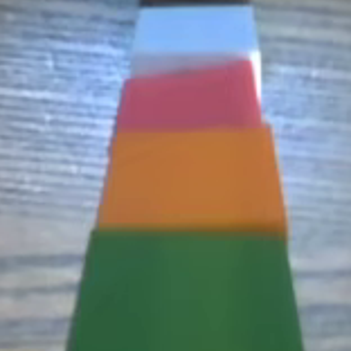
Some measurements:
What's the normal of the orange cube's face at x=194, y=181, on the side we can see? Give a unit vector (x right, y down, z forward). x=-0.04, y=-0.82, z=-0.57
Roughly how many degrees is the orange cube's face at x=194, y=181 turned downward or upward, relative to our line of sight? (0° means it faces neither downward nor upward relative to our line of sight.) 55 deg upward.
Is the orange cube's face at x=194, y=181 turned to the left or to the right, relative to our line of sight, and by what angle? 2 deg to the left.
